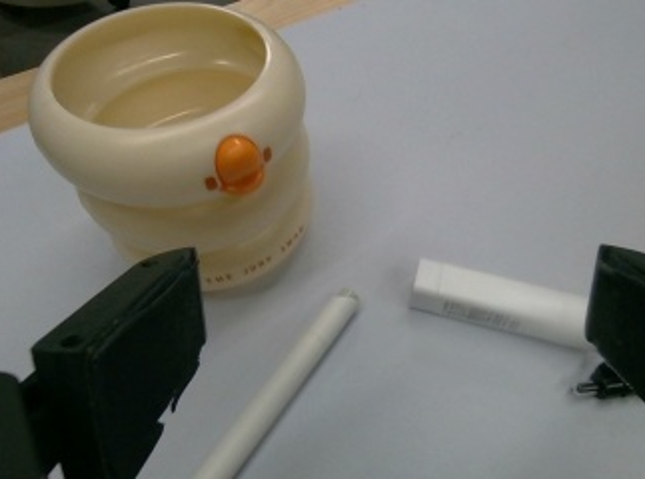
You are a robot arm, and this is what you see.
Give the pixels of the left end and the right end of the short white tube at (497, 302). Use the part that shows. (413, 280) and (594, 326)
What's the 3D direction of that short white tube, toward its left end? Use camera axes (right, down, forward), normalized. x=-0.95, y=-0.24, z=0.22
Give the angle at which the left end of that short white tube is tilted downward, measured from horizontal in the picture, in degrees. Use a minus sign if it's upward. -14
